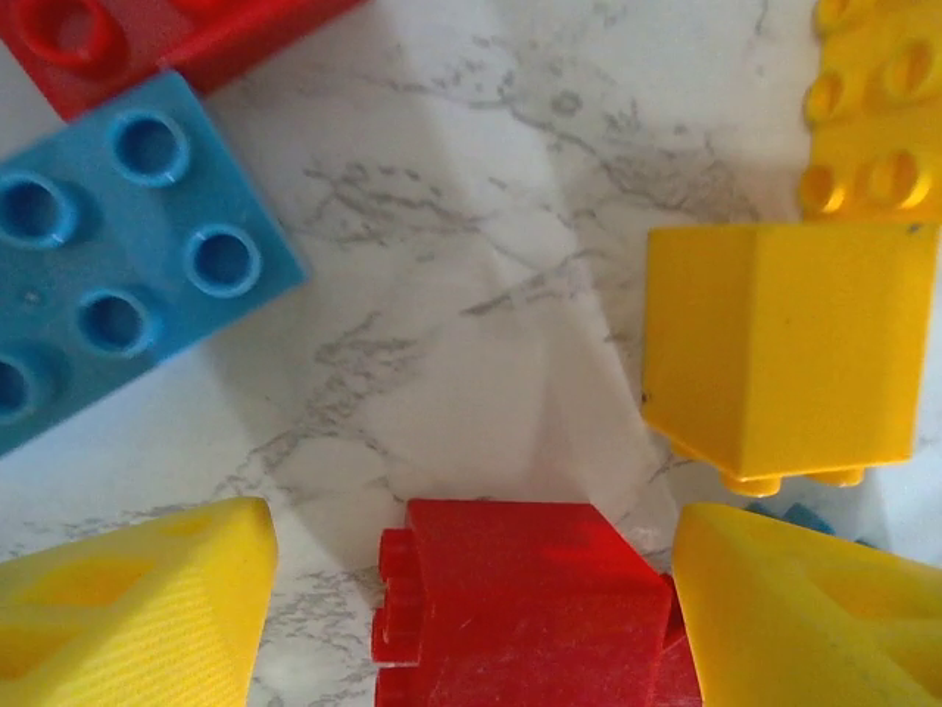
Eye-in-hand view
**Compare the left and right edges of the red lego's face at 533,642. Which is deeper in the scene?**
the right edge

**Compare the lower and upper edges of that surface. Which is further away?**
the lower edge

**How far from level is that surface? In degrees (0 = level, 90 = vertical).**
1 degree

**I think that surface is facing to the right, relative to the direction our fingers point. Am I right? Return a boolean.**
true

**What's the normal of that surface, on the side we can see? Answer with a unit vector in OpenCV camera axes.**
(0.18, 0.18, -0.97)

